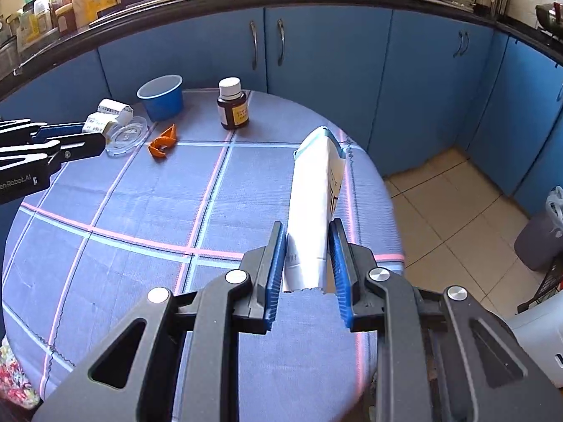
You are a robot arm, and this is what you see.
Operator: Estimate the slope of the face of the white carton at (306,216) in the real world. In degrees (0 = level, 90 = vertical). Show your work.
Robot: Normal (right, down, forward): [-0.54, -0.47, -0.70]
Up: [-0.05, -0.59, -0.81]
Result: 30°
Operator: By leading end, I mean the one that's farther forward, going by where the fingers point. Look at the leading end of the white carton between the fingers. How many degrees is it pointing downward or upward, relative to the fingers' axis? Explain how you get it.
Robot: Ends: upper (325,127); lower (299,294)
Axis, lower to upper (right, down, forward): [0.20, -0.87, 0.46]
Fingers: [0.09, -0.43, 0.90]
Result: 36° upward
